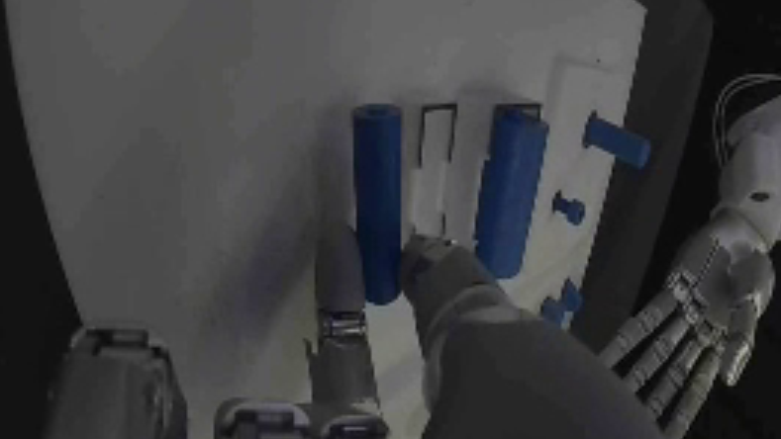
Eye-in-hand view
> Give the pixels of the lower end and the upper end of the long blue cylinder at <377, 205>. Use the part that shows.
<382, 304> and <373, 104>
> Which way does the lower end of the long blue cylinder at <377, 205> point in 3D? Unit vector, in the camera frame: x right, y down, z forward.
x=0.04, y=0.91, z=0.42
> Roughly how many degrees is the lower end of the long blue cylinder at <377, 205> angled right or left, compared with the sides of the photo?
3 degrees right
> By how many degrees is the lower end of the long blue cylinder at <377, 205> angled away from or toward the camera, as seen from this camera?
24 degrees away from the camera
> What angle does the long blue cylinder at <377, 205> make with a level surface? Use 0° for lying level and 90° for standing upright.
1 degree
